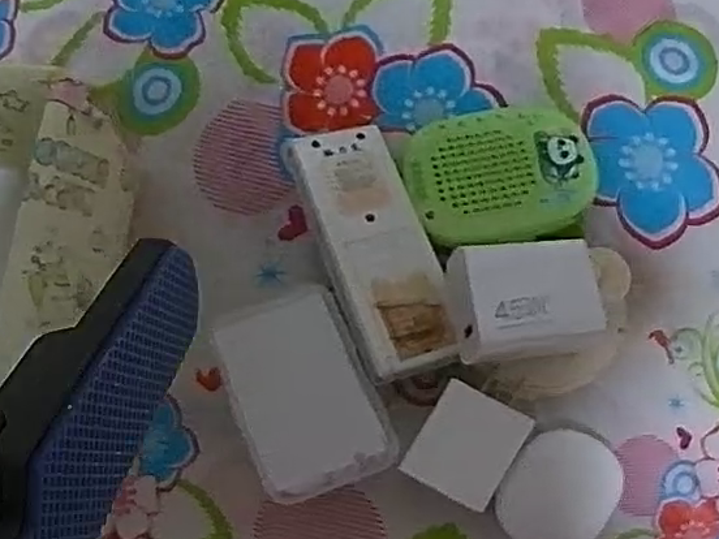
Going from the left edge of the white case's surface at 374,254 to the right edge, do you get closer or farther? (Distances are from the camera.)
Farther
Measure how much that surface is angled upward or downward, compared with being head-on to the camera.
28 deg up
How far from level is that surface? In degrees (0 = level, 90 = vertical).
16 deg
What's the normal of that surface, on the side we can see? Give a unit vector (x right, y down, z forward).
[0.14, -0.45, -0.88]
